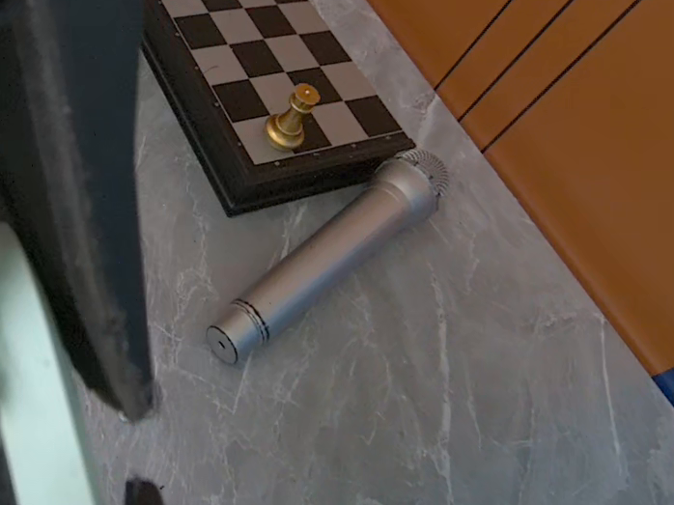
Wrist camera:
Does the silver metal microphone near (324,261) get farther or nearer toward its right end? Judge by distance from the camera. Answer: farther
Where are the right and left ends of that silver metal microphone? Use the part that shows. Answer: (440,161) and (215,356)
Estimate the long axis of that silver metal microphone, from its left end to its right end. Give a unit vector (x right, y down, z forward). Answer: [0.58, -0.50, 0.64]
